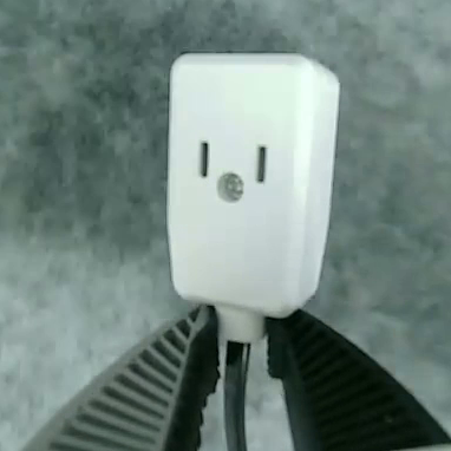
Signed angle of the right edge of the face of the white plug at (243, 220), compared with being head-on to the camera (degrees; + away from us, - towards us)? -21
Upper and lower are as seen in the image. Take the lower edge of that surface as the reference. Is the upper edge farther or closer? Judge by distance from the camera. closer
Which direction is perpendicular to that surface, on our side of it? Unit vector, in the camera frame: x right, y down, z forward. [-0.38, 0.21, -0.90]
